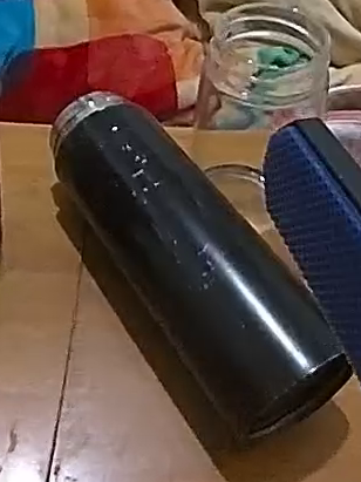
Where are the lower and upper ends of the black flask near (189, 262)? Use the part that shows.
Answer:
(306, 417) and (70, 104)
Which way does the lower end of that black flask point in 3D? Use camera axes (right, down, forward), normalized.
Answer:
x=0.52, y=0.68, z=-0.52
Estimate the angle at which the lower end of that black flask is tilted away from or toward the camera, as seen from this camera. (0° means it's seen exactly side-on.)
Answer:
Toward the camera by 32°
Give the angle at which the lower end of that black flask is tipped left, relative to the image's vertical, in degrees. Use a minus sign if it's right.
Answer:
-37
